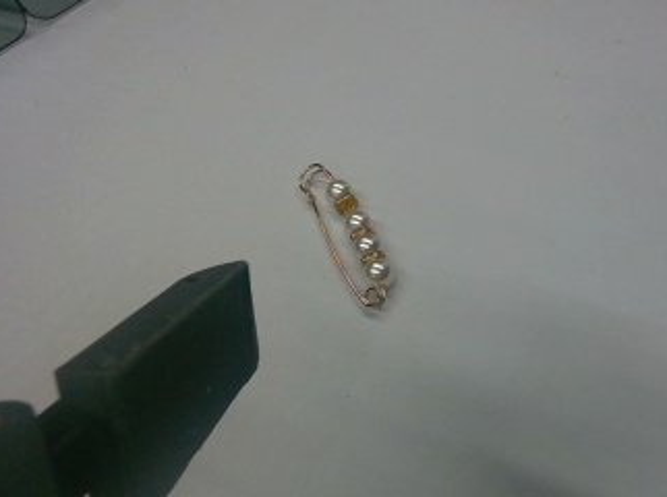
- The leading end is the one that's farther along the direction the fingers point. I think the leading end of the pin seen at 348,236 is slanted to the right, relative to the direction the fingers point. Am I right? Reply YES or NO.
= NO
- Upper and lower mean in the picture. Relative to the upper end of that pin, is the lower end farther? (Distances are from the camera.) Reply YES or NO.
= NO
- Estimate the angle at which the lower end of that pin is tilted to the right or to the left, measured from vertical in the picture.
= Right by 26 degrees
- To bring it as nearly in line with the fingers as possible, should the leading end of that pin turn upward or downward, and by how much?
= Turn it down by 35 degrees
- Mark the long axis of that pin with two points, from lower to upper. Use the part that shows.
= 382,305 and 313,164
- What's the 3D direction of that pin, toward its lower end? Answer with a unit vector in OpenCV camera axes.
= (0.32, 0.72, -0.62)
